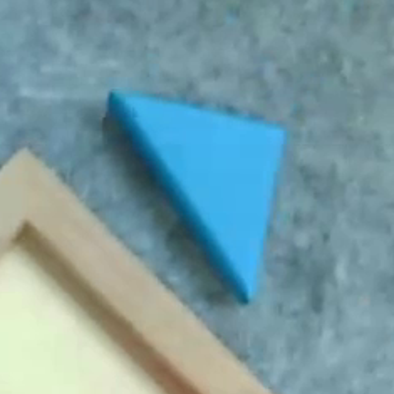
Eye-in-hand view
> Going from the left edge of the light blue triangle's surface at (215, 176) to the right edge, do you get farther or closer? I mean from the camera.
farther
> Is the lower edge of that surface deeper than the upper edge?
no
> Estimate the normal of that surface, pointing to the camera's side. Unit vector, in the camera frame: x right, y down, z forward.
x=0.19, y=-0.24, z=-0.95
